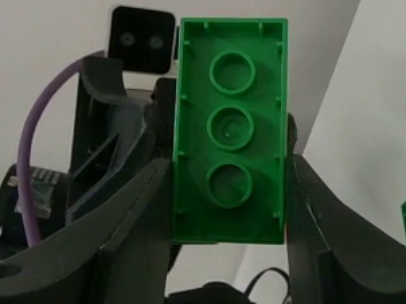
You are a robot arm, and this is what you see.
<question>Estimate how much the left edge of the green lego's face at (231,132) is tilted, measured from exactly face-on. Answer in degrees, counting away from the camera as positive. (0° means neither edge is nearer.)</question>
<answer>4</answer>
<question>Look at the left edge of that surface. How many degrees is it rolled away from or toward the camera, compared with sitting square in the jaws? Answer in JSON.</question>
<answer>{"direction": "away", "degrees": 2}</answer>
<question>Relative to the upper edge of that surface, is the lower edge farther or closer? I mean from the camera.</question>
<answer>closer</answer>
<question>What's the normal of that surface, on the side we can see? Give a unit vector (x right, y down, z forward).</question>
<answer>(-0.13, -0.14, -0.98)</answer>
